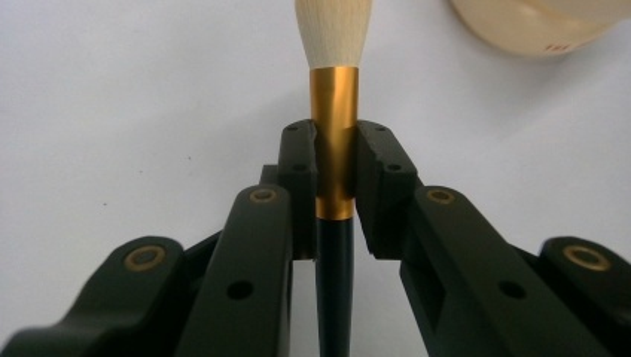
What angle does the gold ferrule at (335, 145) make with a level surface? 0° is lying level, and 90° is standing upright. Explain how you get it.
Ends: lower (337, 219); upper (334, 68)
Axis, upper to lower (right, down, forward): x=0.03, y=0.98, z=0.20
Up: x=0.14, y=-0.08, z=-0.99
Result: 16 degrees
